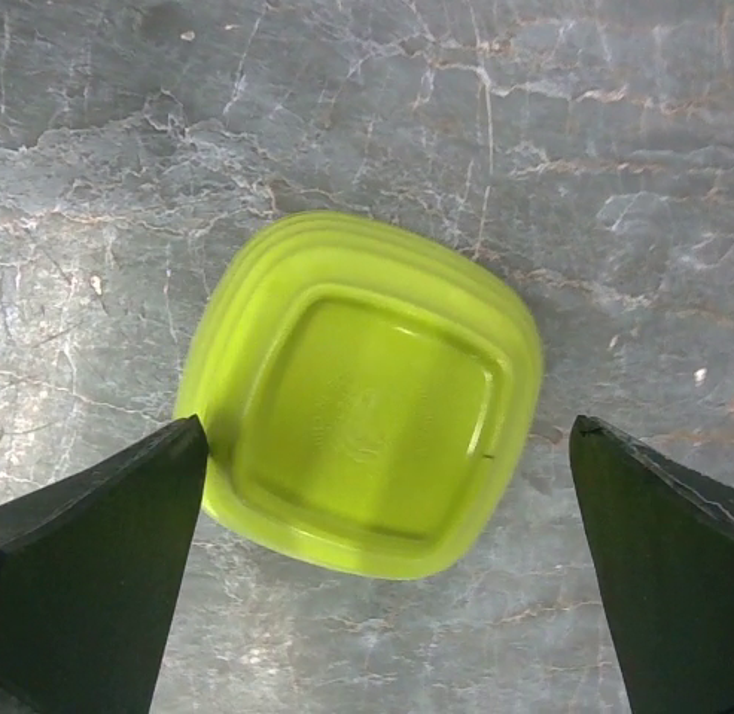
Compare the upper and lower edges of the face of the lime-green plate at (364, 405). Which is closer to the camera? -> the upper edge
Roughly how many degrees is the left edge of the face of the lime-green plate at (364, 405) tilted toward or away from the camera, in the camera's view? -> toward the camera by 5 degrees
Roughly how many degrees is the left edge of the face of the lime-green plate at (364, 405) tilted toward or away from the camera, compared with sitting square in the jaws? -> toward the camera by 7 degrees
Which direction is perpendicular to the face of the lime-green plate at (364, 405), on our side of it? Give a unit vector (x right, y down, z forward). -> [0.09, 0.09, -0.99]
